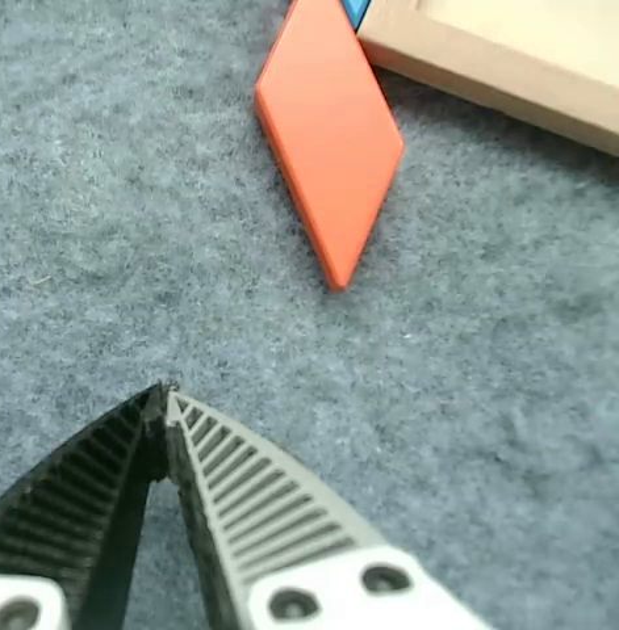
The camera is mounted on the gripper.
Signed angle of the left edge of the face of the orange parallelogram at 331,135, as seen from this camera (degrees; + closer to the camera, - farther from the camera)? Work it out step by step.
Normal (right, down, forward): (0.10, -0.07, -0.99)
Result: 8
